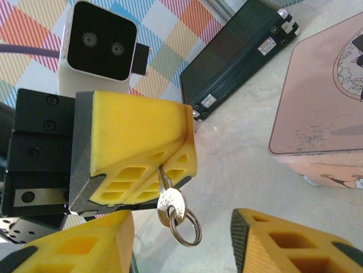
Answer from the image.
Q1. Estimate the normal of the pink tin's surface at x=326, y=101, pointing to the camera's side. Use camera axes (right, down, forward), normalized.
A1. x=-0.76, y=-0.48, z=-0.44

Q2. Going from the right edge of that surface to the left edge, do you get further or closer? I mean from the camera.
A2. further

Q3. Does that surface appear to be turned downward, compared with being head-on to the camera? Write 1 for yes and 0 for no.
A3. 0

